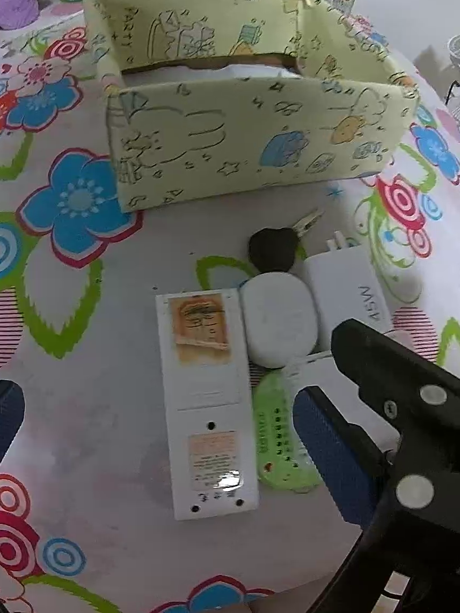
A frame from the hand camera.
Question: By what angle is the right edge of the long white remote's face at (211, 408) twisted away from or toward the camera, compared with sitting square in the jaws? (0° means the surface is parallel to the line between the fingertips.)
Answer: Toward by 2°

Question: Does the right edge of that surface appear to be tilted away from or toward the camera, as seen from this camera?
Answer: Away

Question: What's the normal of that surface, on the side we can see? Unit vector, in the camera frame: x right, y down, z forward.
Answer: [0.20, -0.25, -0.95]

